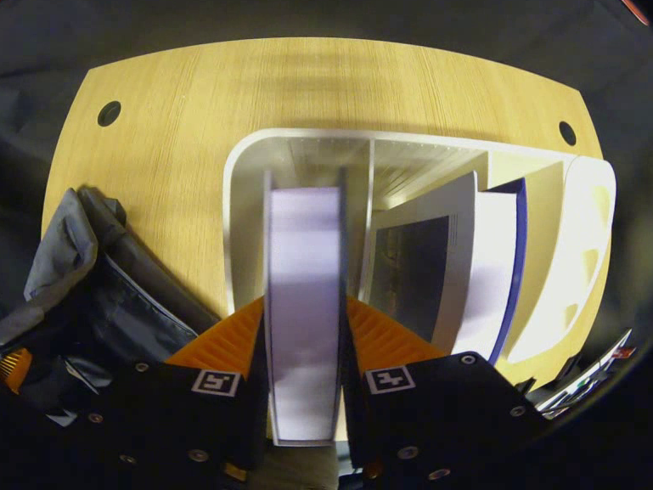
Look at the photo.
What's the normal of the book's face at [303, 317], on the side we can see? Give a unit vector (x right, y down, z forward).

[0.11, -0.05, -0.99]

